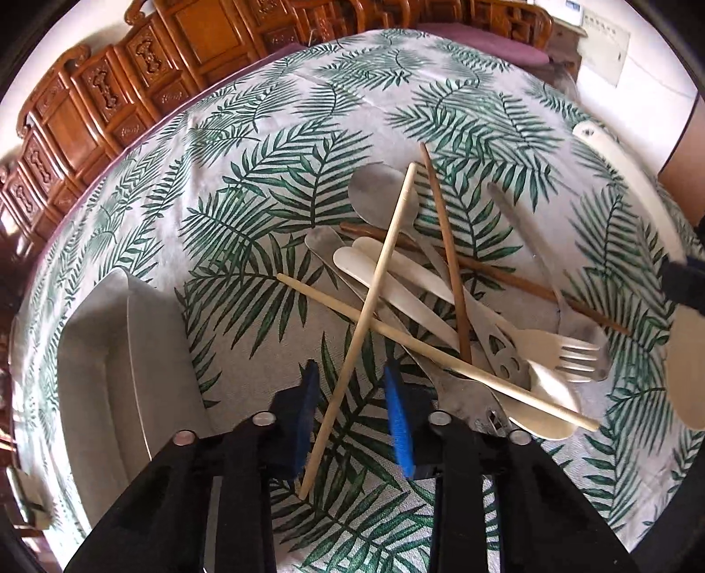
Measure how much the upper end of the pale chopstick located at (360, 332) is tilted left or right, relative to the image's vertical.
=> 19° right.
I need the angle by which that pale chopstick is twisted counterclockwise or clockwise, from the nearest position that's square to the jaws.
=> 20° clockwise.
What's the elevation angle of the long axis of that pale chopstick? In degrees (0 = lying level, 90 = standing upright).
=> 9°.
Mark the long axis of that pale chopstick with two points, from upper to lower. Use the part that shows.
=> (415, 162) and (300, 498)
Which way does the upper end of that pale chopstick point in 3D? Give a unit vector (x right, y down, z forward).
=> x=0.32, y=-0.93, z=0.18
